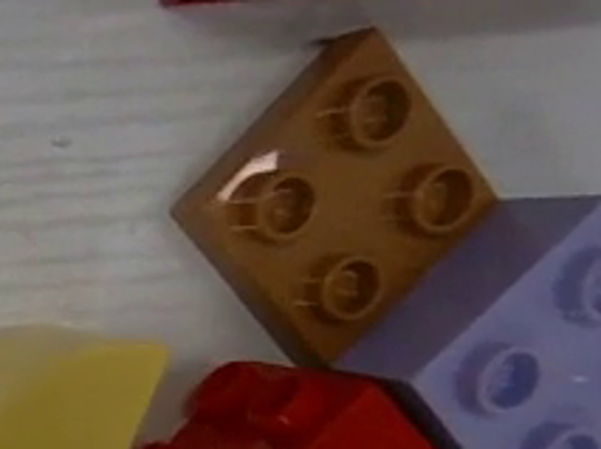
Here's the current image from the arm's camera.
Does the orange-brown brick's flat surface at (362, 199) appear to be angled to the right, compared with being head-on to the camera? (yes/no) yes
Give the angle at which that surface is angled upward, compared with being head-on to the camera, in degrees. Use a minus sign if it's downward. -1
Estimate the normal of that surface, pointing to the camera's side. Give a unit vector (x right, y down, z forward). (0.46, 0.02, -0.89)
